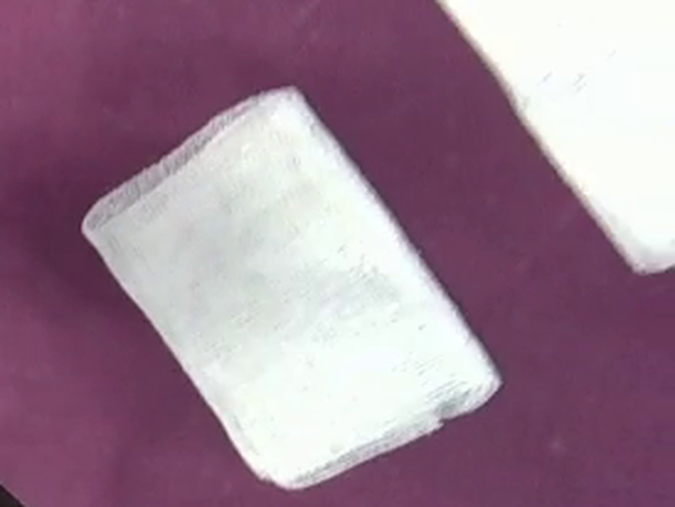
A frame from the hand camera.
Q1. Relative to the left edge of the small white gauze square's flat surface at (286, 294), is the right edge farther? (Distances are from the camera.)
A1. No.

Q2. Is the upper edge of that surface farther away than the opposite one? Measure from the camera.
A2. No.

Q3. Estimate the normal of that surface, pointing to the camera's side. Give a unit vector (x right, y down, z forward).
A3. (-0.16, 0.27, -0.95)

